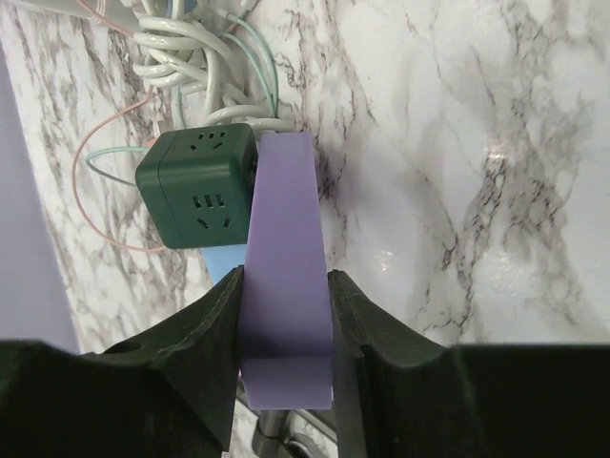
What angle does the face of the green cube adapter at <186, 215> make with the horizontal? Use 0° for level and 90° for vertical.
39 degrees
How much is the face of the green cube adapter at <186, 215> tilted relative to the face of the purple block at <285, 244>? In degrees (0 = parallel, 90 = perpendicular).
87 degrees
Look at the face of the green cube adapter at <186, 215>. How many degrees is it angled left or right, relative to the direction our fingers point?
Left by 2 degrees
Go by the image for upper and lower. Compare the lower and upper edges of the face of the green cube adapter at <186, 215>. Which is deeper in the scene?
Lower
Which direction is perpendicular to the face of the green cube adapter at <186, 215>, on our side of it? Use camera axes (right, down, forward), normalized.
x=-0.03, y=0.61, z=-0.79
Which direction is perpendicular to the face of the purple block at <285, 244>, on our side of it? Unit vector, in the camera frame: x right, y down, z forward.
x=-0.03, y=-0.76, z=-0.65
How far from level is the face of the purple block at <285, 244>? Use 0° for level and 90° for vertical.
69 degrees
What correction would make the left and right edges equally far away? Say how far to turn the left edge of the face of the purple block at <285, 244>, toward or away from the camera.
Turn it toward the camera by 6 degrees
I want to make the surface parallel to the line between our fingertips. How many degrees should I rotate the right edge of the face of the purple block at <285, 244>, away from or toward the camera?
Turn it away from the camera by 1 degree
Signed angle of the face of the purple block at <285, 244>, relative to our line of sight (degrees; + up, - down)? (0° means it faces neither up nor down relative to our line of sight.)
47
